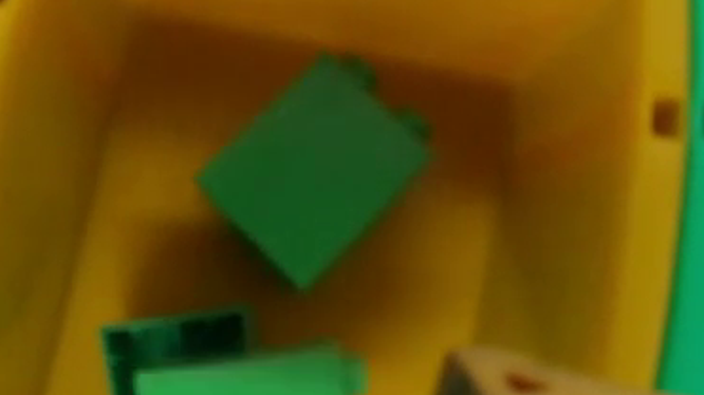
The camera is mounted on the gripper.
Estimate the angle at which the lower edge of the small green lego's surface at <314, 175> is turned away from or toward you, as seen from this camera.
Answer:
toward by 7 degrees
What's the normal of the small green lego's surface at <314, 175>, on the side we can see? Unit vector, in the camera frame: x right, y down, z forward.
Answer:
[0.11, -0.10, -0.99]
